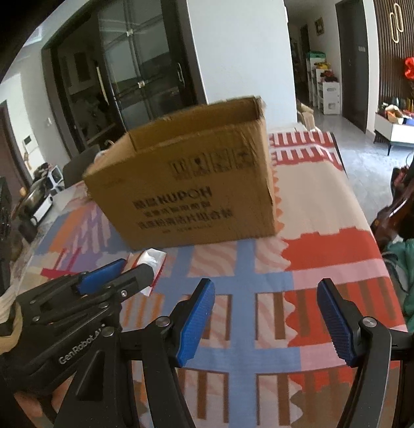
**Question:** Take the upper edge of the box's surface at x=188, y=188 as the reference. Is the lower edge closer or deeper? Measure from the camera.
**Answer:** deeper

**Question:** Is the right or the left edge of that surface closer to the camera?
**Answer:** the right edge

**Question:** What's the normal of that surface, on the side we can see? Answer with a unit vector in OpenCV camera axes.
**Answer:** [-0.15, 0.70, -0.70]

